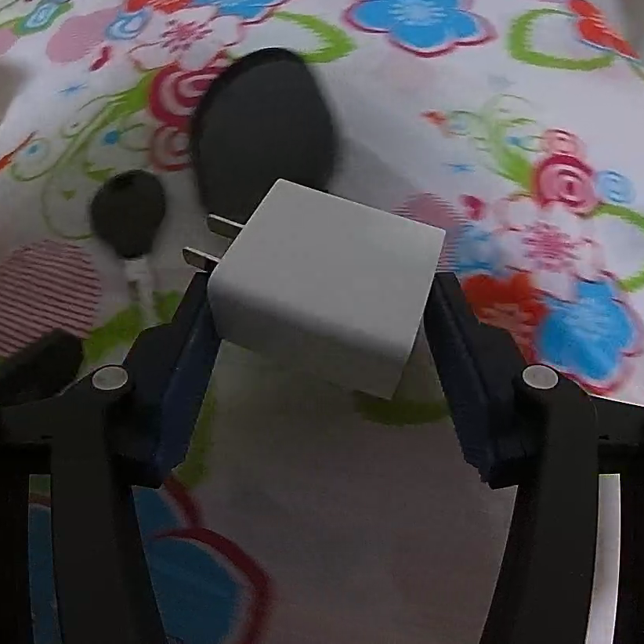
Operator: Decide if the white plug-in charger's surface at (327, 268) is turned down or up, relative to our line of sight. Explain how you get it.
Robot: Normal (right, down, forward): (0.04, -0.49, -0.87)
Result: Up
